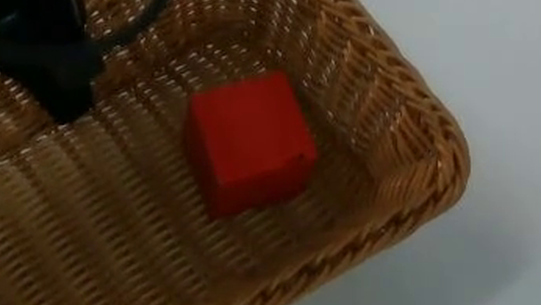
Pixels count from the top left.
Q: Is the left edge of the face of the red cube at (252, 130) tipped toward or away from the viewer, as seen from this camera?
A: toward
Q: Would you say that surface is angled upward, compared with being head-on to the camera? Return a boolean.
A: true
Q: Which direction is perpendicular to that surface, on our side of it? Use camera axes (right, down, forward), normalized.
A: (0.14, -0.46, -0.88)
